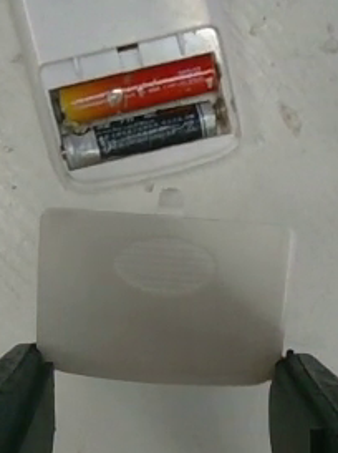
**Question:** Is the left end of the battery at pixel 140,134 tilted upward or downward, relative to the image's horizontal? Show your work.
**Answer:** Ends: left 62,154; right 219,115
Result: Downward

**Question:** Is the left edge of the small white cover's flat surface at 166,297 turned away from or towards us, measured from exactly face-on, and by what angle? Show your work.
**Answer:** Normal (right, down, forward): [0.02, 0.30, -0.96]
Result: Towards us by 1 deg

